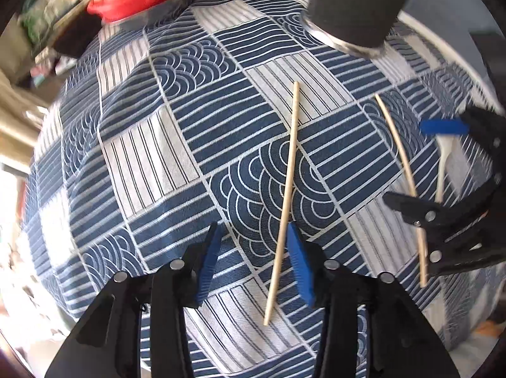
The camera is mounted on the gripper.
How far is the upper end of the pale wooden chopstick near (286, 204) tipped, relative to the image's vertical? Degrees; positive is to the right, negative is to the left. 7
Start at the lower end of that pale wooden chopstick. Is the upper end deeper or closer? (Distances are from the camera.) Deeper
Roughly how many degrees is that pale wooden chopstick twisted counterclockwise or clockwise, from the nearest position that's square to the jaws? Clockwise by 10°
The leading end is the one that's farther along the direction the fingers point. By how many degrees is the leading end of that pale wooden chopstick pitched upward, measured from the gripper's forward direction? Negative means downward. 62
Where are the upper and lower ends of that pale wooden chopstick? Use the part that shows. (297, 81) and (265, 325)
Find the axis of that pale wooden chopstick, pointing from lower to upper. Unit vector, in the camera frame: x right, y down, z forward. x=0.15, y=-0.97, z=0.17
